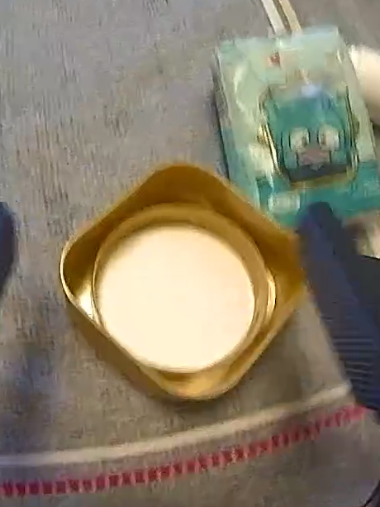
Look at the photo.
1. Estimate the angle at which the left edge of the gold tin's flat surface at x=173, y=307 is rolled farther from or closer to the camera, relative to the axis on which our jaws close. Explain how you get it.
Normal (right, down, forward): [0.10, -0.24, -0.96]
Line between the fingertips: [1.00, -0.01, 0.08]
Result: 2 degrees closer
